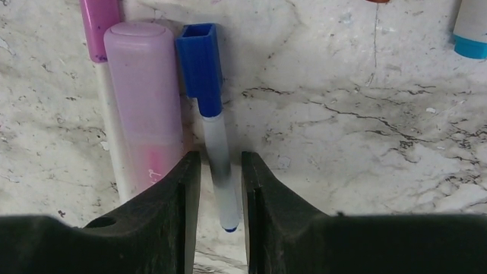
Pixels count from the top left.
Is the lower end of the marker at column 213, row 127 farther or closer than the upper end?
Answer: farther
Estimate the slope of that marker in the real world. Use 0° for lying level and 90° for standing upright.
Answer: 5 degrees
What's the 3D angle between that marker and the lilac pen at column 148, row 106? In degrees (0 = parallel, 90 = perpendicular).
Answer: 7 degrees
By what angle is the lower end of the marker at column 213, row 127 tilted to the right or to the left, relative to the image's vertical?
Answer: to the right by 10 degrees
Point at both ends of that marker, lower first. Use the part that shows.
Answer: column 232, row 231 and column 194, row 24
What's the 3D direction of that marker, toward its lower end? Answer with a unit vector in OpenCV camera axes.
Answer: (0.08, 0.75, 0.66)
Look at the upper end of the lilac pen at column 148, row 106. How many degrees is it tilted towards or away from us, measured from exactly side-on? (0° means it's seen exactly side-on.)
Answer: towards us by 35 degrees
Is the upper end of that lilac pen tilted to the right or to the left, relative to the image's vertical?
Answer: to the left
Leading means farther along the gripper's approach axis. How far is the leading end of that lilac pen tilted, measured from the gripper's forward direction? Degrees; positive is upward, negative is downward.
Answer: 75
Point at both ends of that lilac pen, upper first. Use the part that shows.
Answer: column 135, row 21 and column 161, row 188
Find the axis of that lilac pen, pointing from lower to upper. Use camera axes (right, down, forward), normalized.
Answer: (0.04, -0.78, -0.63)
